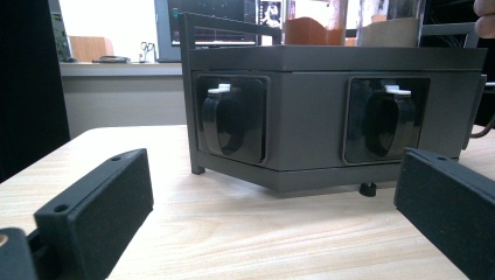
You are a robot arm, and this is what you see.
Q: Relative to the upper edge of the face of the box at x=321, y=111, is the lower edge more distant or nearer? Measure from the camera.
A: more distant
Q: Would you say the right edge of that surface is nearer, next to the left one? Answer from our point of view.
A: no
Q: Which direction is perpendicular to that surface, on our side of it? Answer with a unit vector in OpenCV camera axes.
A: [0.21, 0.24, -0.95]
